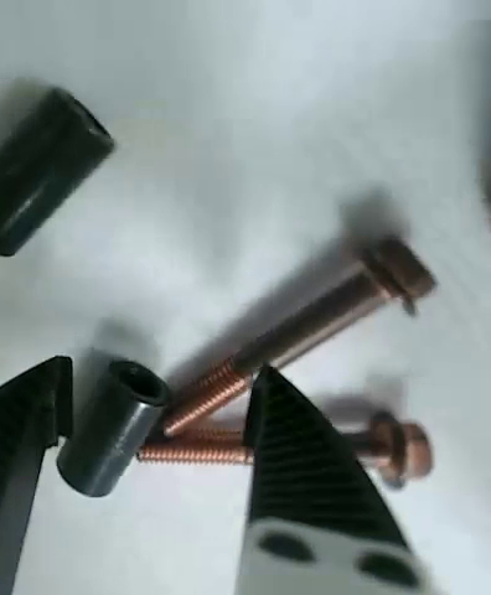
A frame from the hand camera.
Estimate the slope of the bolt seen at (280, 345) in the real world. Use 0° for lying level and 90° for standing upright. 6 degrees
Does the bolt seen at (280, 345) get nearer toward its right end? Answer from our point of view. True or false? true
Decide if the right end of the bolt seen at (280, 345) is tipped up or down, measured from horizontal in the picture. up
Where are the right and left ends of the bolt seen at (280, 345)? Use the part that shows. (414, 254) and (160, 427)
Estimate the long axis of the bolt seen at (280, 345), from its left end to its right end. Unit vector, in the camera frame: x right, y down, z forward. x=0.77, y=-0.60, z=-0.22
